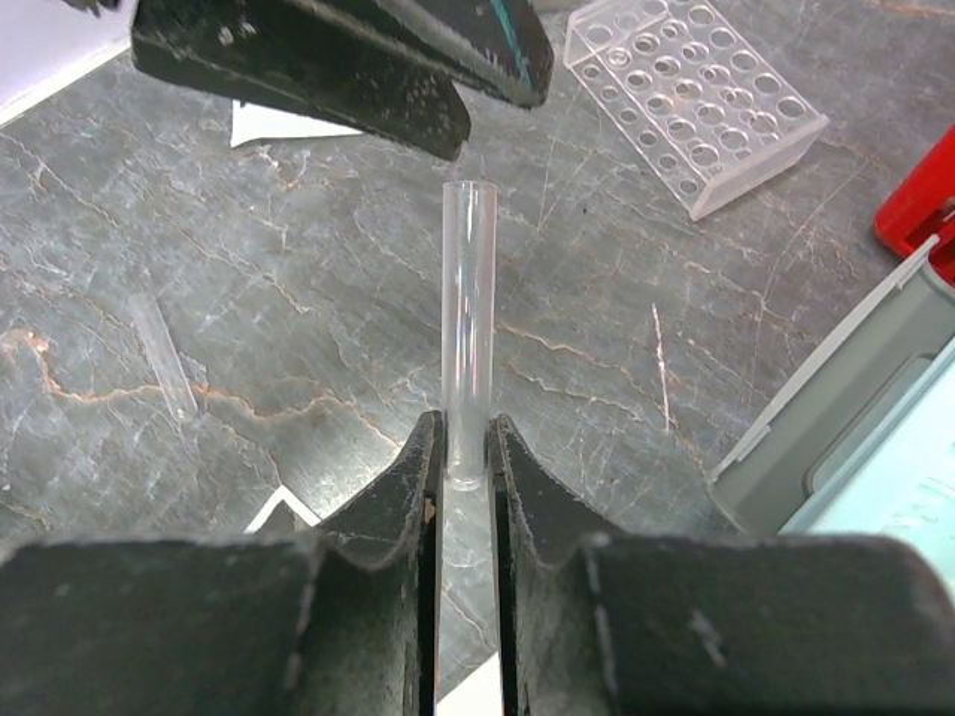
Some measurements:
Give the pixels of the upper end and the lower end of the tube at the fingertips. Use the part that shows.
(475, 182) and (464, 490)

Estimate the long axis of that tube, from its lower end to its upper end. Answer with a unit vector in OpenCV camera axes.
x=0.04, y=-1.00, z=-0.03

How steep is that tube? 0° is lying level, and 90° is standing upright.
20 deg

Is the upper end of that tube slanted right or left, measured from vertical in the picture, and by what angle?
right by 2 deg

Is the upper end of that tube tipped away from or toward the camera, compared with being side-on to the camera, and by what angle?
0 deg

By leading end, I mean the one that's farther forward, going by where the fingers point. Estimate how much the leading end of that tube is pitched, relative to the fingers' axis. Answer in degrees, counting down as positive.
-41

